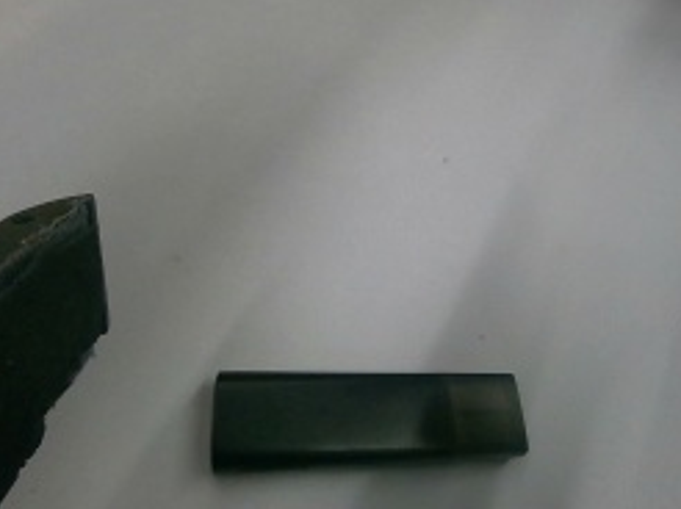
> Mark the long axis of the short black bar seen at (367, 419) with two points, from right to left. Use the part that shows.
(523, 414) and (213, 423)
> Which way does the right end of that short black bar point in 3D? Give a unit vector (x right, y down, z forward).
(0.99, 0.01, 0.15)
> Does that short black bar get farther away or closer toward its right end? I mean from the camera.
Farther away.
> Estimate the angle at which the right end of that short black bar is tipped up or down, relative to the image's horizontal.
Up by 2 deg.
